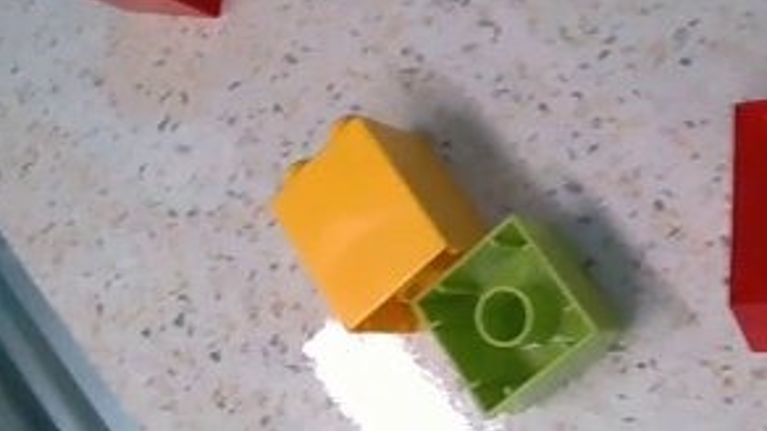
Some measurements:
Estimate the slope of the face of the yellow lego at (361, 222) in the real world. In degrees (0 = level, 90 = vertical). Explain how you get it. Normal (right, down, forward): [-0.52, -0.10, -0.85]
Up: [-0.51, -0.10, -0.85]
Result: 0°
